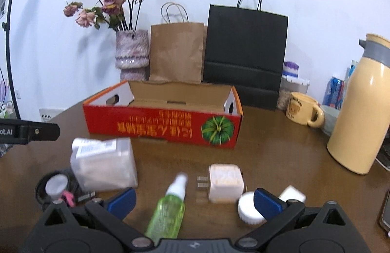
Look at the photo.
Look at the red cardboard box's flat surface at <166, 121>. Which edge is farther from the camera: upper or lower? lower
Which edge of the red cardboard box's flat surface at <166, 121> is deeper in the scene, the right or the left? left
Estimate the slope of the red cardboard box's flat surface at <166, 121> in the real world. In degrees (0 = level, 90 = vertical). 87 degrees
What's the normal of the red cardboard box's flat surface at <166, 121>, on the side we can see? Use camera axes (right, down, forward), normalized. x=-0.12, y=0.48, z=-0.87
